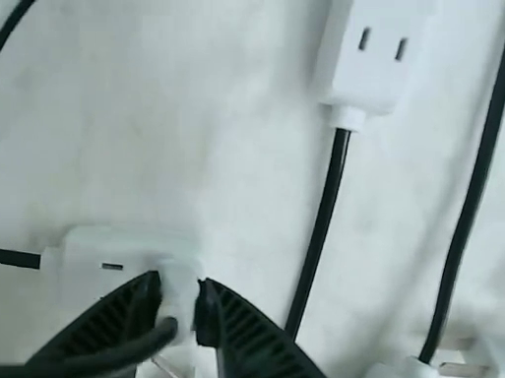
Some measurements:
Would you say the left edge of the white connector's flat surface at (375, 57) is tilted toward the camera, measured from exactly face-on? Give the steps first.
Normal (right, down, forward): (0.14, 0.14, -0.98)
Result: Yes.
